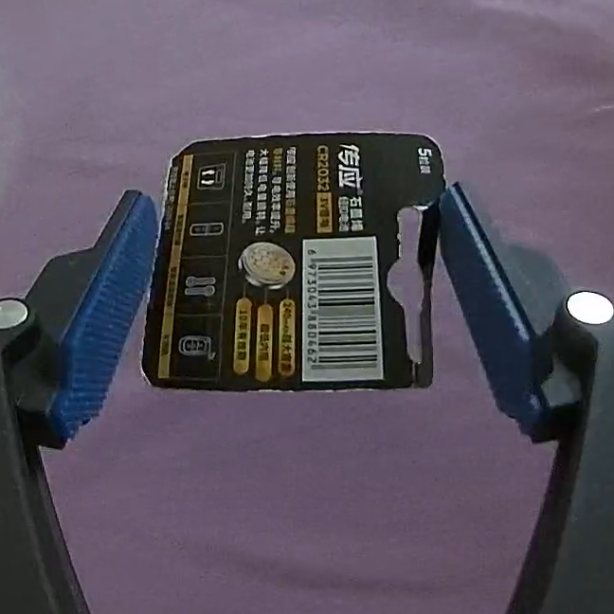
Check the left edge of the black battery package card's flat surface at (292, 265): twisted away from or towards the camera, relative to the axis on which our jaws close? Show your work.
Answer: Normal (right, down, forward): x=-0.15, y=-0.23, z=-0.96
Line between the fingertips: x=1.00, y=0.00, z=0.03
Result: Away.
